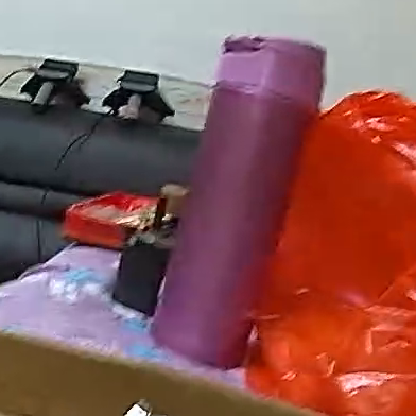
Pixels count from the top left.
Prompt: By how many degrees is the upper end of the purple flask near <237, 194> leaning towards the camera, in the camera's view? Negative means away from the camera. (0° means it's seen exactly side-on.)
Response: -4

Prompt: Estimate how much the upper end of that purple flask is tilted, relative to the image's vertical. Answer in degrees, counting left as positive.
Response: -15

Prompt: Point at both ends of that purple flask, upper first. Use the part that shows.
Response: <277, 32> and <189, 358>

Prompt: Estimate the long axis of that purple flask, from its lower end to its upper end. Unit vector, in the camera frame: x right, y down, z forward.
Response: x=0.28, y=-0.96, z=0.03

